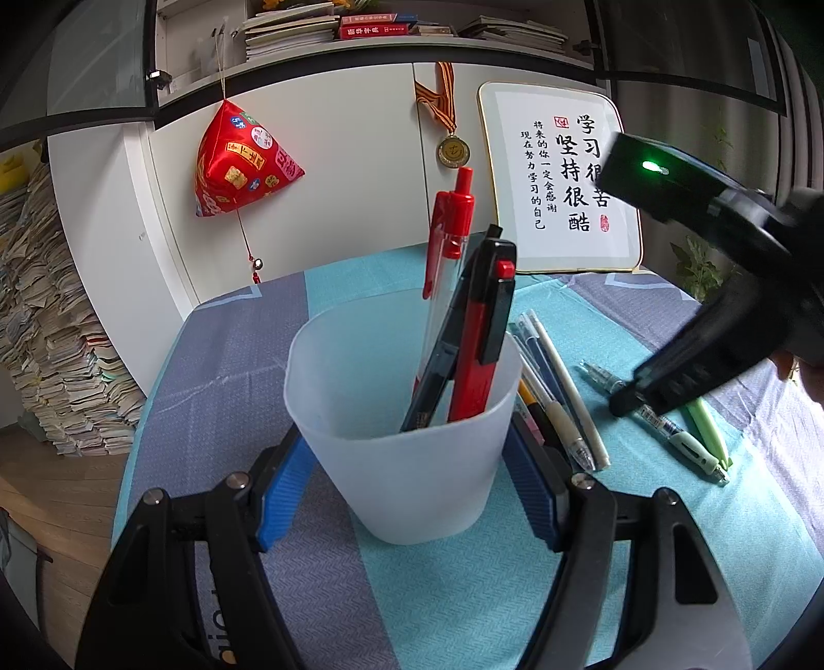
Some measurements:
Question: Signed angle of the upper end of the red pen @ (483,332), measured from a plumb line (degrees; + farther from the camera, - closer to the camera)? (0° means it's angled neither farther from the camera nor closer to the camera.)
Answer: 17

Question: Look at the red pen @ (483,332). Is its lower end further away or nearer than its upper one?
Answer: further away

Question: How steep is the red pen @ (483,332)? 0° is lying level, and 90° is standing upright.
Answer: 72°

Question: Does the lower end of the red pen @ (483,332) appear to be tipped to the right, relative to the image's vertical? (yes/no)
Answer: no

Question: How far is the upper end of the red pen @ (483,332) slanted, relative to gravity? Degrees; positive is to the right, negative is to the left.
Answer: 7

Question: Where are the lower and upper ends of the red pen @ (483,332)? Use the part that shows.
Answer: (465,424) and (498,239)

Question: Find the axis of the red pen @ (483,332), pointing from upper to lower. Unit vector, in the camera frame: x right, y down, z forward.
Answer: (-0.09, 0.92, 0.37)

